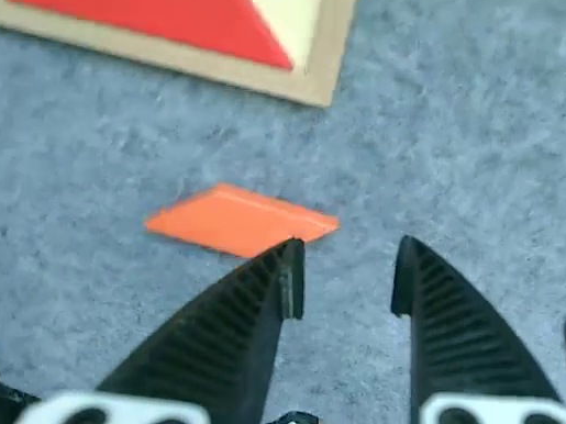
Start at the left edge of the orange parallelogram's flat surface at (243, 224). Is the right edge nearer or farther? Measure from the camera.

nearer

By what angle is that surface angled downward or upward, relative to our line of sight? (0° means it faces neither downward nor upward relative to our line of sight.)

downward by 32 degrees

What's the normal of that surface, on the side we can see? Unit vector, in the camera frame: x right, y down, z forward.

(-0.10, 0.50, -0.86)

